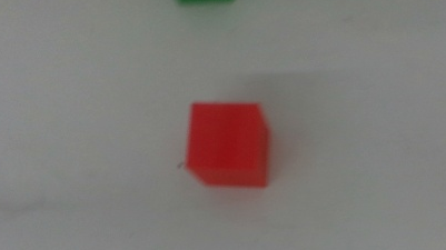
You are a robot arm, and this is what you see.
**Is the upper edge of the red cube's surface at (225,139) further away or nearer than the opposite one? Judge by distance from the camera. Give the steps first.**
Normal (right, down, forward): x=-0.13, y=-0.25, z=-0.96
Result: Further away.

